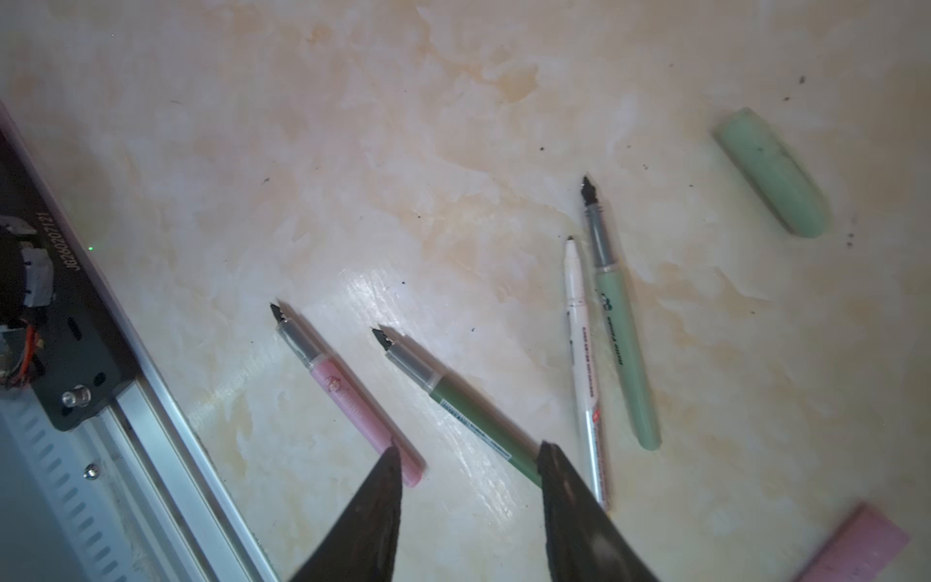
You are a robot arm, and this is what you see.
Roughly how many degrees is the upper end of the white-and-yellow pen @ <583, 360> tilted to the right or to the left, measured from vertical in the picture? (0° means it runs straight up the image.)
6° left

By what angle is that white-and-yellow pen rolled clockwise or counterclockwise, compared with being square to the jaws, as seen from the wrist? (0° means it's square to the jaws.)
8° CCW

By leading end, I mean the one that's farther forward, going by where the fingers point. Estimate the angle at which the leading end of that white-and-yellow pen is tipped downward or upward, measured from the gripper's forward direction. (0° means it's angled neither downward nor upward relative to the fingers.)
64° up

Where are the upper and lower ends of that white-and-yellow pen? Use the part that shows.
<569, 237> and <599, 508>

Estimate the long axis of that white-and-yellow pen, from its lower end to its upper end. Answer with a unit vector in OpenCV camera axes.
x=-0.12, y=-0.99, z=-0.05

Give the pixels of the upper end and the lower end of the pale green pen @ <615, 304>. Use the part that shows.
<584, 176> and <651, 450>

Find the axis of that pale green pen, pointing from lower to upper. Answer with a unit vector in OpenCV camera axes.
x=-0.25, y=-0.97, z=-0.04

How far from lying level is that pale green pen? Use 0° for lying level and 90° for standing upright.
0°

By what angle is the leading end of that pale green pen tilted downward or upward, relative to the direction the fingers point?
63° up

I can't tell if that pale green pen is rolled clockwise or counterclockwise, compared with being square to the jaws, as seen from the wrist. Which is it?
CCW

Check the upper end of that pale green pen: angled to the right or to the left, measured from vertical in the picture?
left

